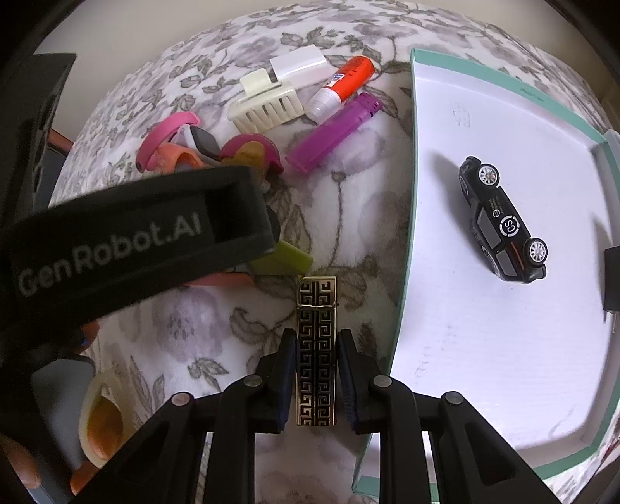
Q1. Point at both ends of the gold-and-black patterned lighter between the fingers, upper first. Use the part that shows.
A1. (x=317, y=276) and (x=315, y=426)

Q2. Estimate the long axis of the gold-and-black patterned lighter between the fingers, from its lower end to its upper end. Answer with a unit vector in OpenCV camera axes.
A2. [0.01, -0.97, 0.23]

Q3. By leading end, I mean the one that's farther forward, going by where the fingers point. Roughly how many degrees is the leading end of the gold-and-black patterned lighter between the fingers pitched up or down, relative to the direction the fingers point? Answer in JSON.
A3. {"direction": "up", "degrees": 67}

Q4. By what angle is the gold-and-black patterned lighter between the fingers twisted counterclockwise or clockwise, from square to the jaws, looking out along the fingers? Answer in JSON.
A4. {"direction": "none", "degrees": 0}

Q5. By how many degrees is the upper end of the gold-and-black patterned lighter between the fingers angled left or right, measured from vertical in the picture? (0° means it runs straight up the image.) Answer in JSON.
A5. {"direction": "none", "degrees": 0}

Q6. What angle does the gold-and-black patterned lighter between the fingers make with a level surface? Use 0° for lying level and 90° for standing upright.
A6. 1 degree

